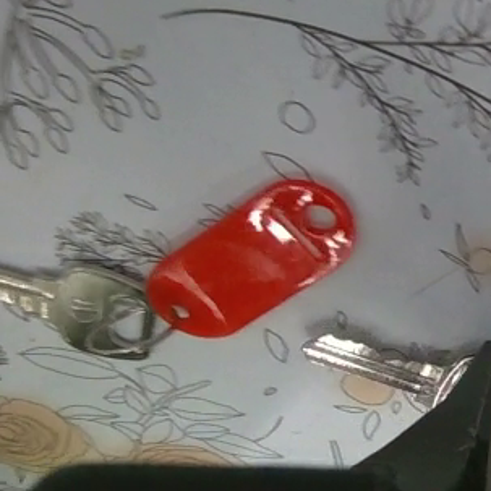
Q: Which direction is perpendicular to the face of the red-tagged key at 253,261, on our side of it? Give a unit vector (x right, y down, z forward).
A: [-0.23, 0.42, -0.88]
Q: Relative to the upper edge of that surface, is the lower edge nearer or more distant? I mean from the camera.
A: More distant
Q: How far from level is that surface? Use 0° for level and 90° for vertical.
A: 6 deg
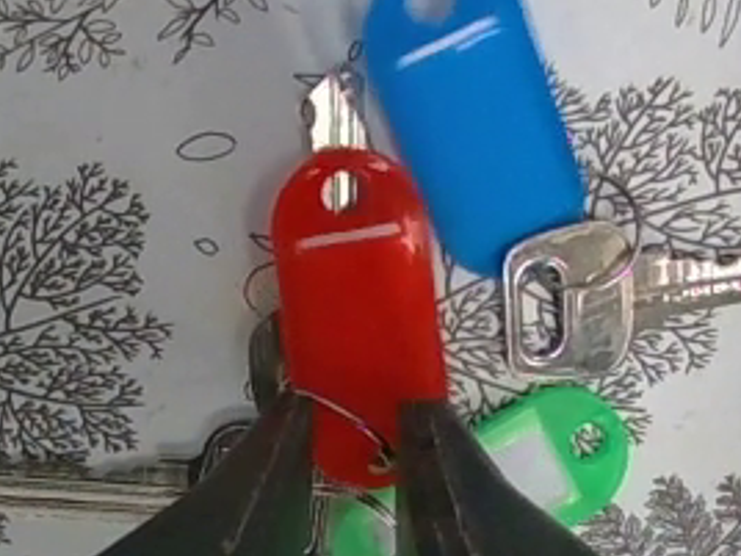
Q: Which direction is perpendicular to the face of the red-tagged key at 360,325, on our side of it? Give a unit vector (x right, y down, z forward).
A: [0.03, 0.22, -0.97]
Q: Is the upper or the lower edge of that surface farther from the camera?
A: The lower edge
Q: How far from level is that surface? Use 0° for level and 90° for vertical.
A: 7 deg
